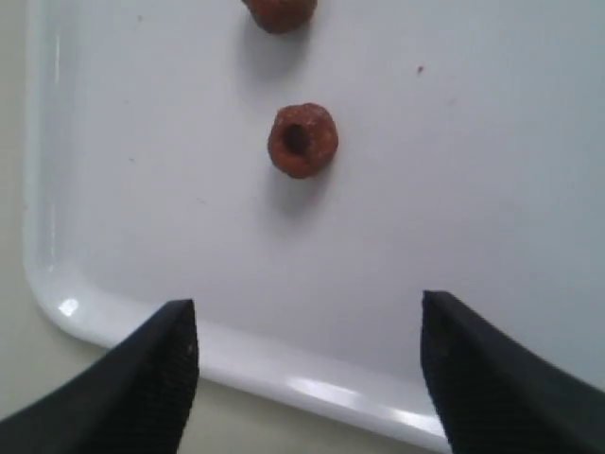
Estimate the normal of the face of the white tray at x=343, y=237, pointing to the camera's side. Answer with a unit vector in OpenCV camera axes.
x=-0.21, y=0.26, z=-0.94
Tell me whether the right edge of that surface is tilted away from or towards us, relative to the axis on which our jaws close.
Towards.
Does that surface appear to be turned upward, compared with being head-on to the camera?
No.
